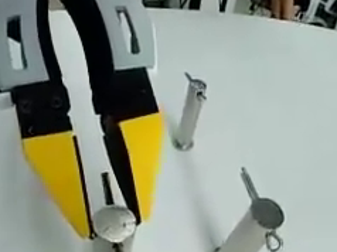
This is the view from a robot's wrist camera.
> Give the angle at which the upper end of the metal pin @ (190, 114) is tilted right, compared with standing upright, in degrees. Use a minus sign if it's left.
1
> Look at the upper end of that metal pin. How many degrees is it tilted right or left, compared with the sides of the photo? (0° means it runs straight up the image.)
Right by 16 degrees.
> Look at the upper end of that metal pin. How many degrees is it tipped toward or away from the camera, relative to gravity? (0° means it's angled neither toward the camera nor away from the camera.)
Toward by 2 degrees.
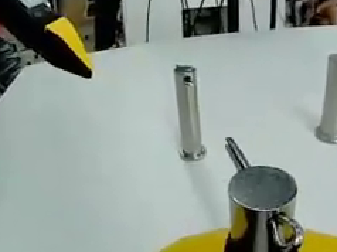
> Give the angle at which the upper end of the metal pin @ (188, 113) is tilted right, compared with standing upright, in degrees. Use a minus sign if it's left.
0
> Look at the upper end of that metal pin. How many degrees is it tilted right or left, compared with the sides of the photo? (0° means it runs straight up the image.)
Left by 5 degrees.
